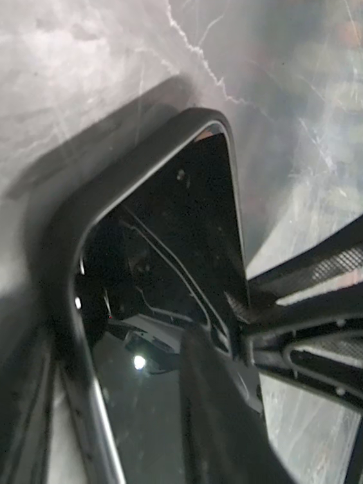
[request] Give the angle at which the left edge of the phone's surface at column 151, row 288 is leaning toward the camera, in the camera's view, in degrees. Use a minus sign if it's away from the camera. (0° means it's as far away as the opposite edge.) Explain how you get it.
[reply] Normal (right, down, forward): [0.77, 0.19, -0.60]
Result: 49
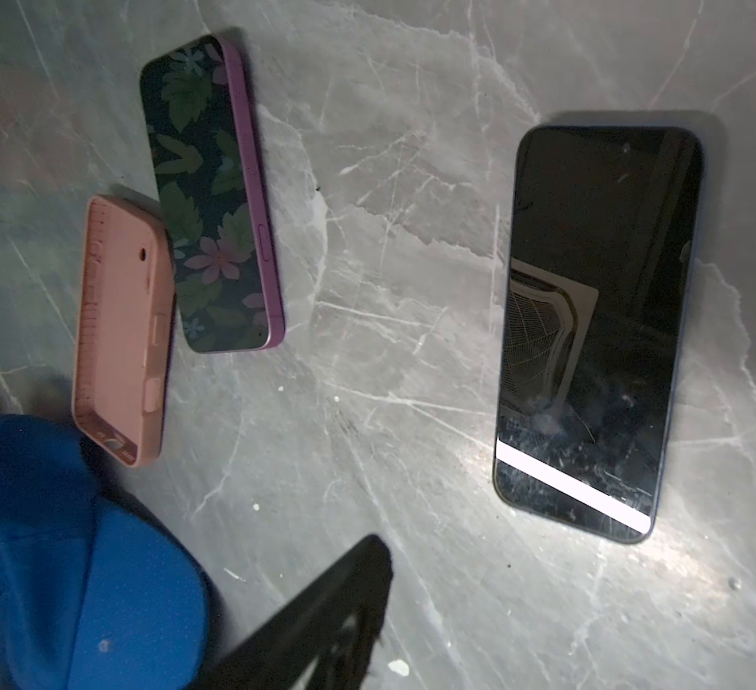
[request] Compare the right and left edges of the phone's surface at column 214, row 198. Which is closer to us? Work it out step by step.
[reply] Normal (right, down, forward): [-0.67, 0.15, -0.73]
Result: right
